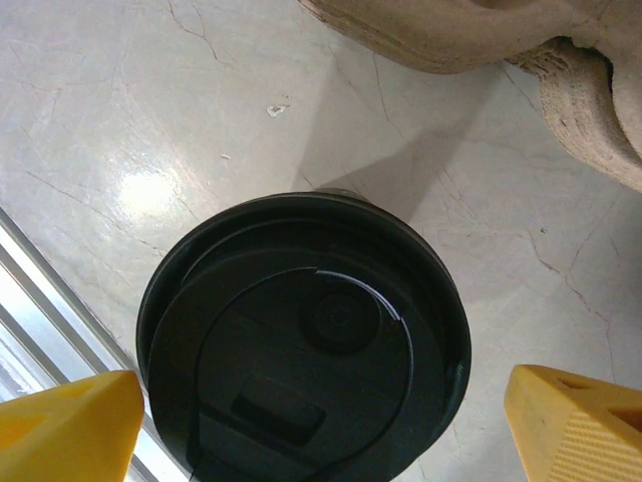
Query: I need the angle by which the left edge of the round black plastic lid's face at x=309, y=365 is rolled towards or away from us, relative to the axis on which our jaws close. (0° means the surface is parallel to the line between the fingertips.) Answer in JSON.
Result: {"direction": "away", "degrees": 3}
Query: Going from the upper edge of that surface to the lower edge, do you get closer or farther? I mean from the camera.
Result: Farther.
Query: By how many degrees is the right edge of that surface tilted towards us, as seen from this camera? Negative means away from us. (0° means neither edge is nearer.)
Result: 6
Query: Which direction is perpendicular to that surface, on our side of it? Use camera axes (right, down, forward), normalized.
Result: (-0.06, 0.24, -0.97)
